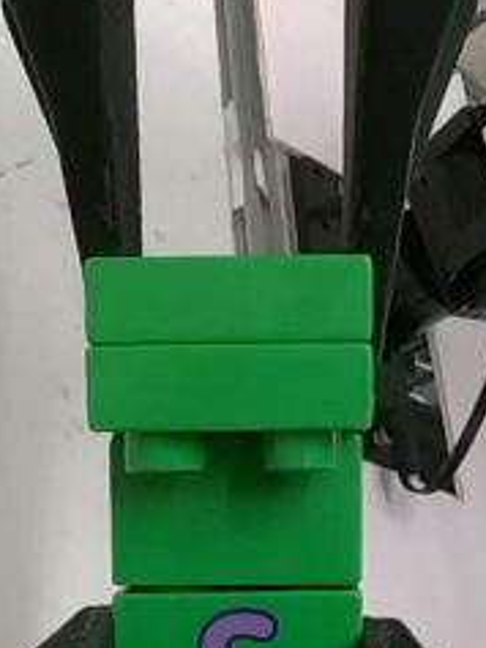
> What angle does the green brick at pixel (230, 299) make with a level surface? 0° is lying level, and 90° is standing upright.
42 degrees
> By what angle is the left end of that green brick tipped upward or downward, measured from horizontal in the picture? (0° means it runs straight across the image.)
downward by 1 degree
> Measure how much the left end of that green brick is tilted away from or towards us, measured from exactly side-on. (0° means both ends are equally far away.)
away from us by 2 degrees
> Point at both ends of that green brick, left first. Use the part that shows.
(87, 302) and (372, 297)
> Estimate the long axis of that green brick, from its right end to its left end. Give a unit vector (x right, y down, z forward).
x=-1.00, y=0.02, z=0.03
